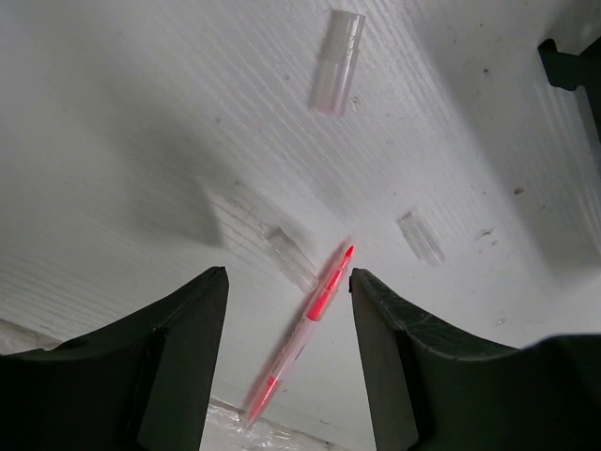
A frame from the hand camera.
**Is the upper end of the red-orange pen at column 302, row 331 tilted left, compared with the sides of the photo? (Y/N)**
N

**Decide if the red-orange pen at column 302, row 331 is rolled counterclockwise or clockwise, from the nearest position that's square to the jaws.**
Clockwise.

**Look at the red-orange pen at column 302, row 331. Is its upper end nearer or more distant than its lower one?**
Nearer.

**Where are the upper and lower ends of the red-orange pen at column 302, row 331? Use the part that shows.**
column 353, row 246 and column 245, row 427

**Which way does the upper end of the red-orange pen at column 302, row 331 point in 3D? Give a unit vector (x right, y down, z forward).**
x=0.41, y=-0.81, z=-0.42

